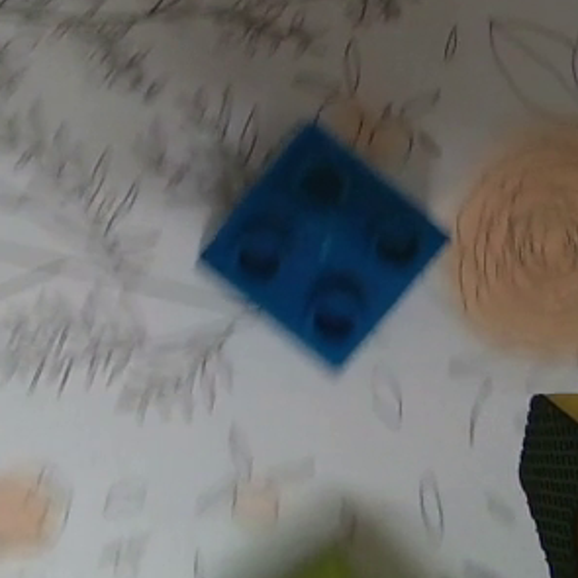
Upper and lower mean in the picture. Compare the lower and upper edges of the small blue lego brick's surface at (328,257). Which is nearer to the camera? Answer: the upper edge
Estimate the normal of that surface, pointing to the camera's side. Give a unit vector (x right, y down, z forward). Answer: x=0.05, y=0.26, z=-0.97
